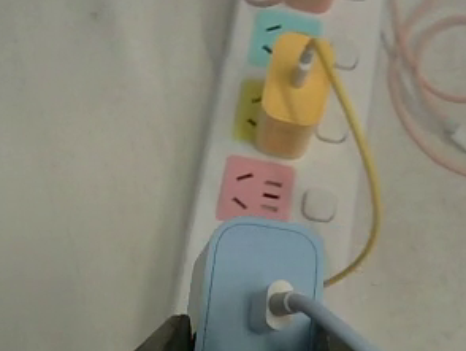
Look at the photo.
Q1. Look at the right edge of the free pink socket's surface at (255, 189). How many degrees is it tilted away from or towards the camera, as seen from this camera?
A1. 5 degrees away

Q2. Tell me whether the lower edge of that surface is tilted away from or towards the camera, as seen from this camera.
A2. Towards

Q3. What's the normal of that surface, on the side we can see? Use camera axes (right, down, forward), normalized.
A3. x=0.05, y=-0.34, z=-0.94

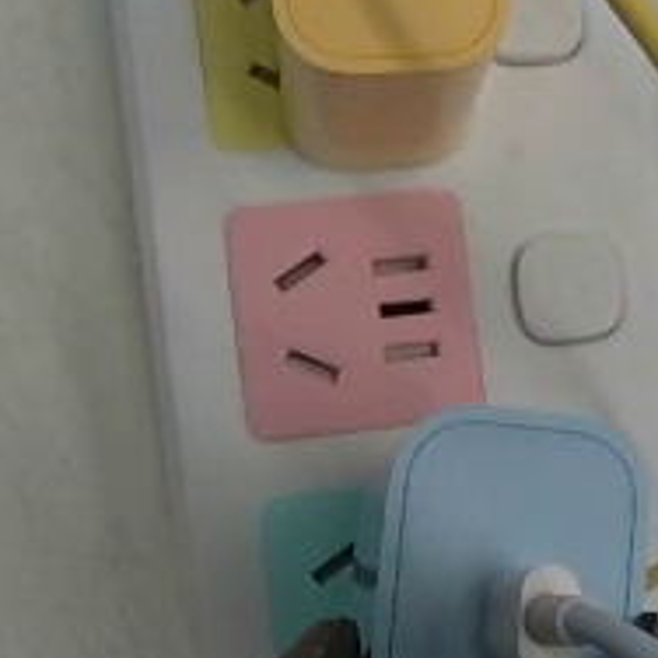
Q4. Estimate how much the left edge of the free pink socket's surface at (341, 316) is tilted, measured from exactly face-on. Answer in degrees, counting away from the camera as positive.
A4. 2

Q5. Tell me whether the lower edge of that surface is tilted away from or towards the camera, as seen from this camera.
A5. Towards

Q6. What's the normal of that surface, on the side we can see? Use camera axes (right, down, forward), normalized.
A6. x=-0.05, y=-0.19, z=-0.98

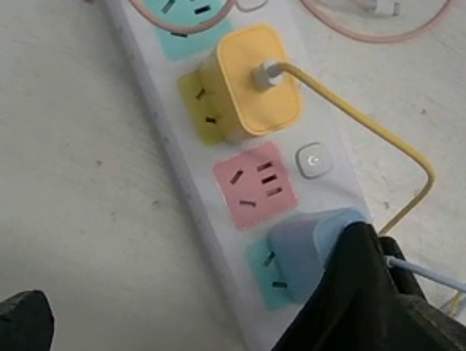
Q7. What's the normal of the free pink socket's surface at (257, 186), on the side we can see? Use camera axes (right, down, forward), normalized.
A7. x=0.15, y=-0.04, z=-0.99

